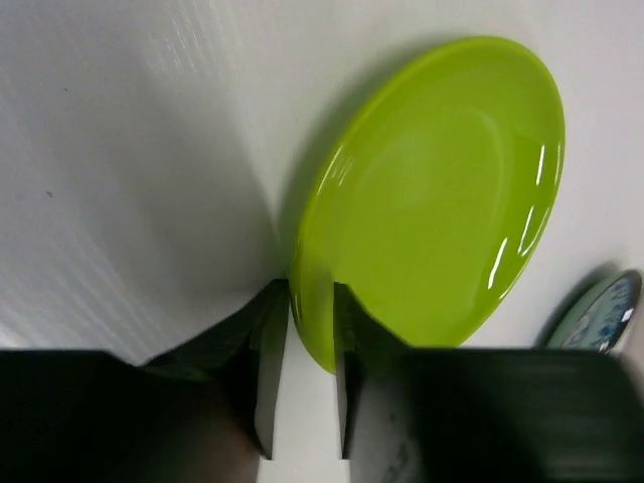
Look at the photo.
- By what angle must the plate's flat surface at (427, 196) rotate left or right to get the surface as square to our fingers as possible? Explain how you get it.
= Normal (right, down, forward): x=0.51, y=0.42, z=-0.75
Fingers: x=0.01, y=-0.77, z=0.64
Result: turn it 33° left
